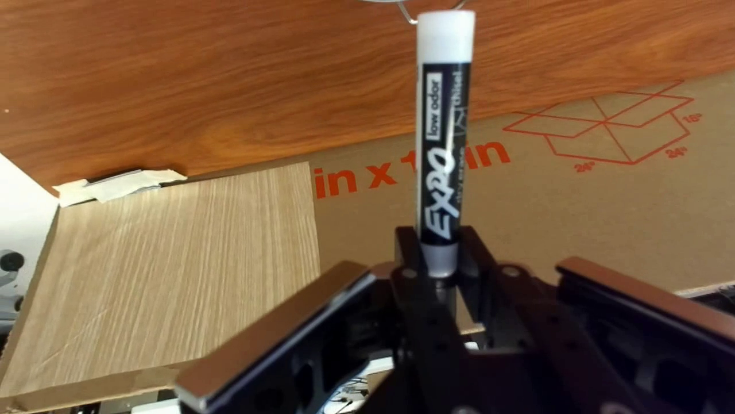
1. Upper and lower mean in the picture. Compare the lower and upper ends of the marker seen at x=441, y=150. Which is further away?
the lower end
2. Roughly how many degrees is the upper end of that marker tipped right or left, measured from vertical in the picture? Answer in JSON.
{"direction": "right", "degrees": 1}
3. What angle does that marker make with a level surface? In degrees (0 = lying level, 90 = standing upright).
30 deg
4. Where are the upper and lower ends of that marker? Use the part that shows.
x=444, y=10 and x=439, y=277
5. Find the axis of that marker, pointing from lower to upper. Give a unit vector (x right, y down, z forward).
[-0.05, -0.91, -0.41]
